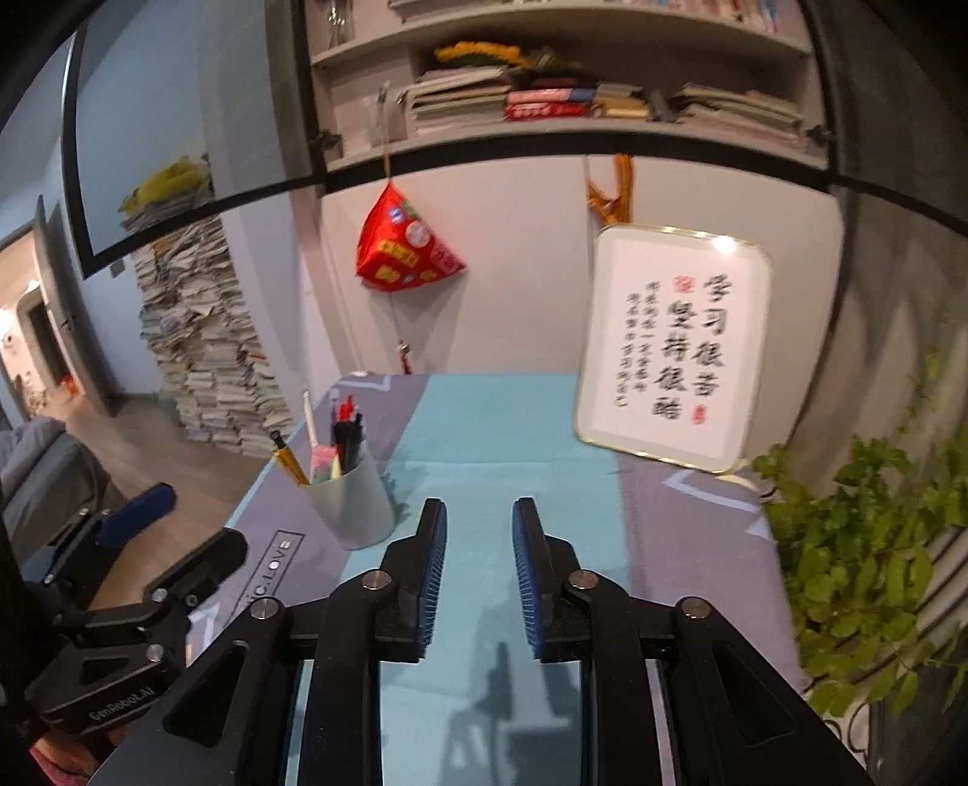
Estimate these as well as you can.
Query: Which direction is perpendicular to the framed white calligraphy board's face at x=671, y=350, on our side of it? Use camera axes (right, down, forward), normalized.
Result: [-0.49, 0.13, -0.86]
